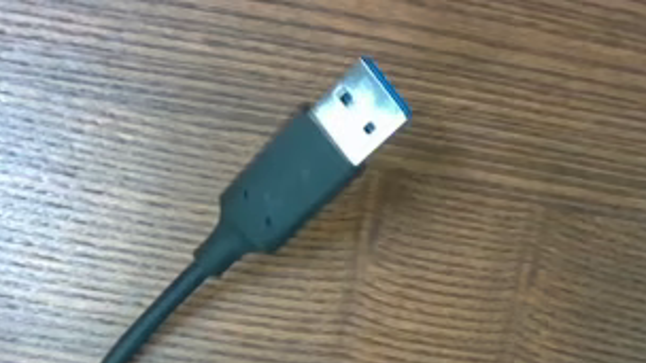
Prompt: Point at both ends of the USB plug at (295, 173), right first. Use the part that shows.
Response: (389, 82) and (203, 262)

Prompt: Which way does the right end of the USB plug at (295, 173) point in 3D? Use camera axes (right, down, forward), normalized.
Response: [0.68, -0.63, -0.37]

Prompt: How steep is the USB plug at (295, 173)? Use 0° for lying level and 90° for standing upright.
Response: 25 degrees

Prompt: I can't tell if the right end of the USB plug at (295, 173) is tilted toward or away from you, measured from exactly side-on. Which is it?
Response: toward

